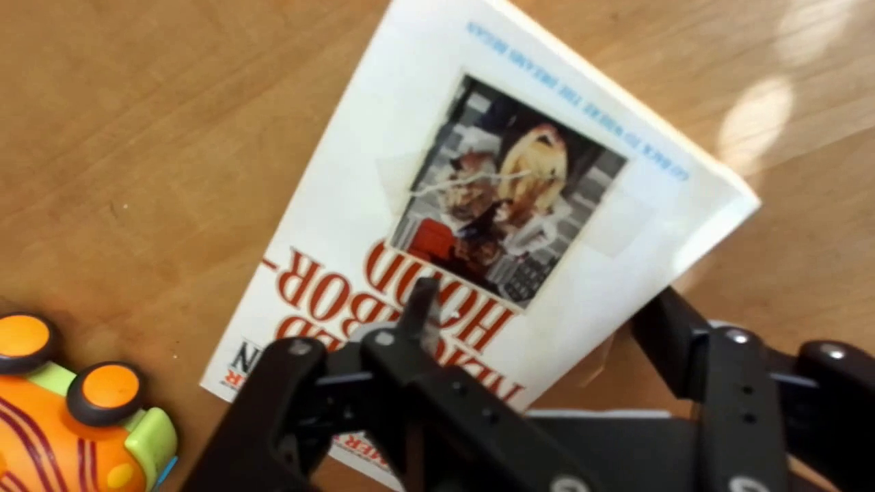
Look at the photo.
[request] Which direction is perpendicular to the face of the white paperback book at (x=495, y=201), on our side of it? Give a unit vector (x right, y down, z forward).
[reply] [-0.19, 0.43, -0.88]
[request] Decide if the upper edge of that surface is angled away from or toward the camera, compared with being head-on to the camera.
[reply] Toward the camera
